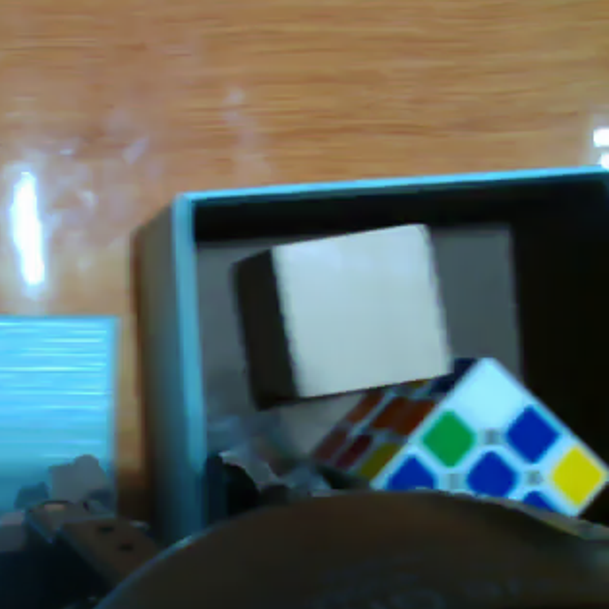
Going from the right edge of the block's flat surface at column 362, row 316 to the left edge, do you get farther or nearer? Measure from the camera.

Nearer.

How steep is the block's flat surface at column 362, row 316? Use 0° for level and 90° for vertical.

1°.

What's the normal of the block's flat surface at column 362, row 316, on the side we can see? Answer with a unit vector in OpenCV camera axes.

[0.32, -0.04, -0.95]

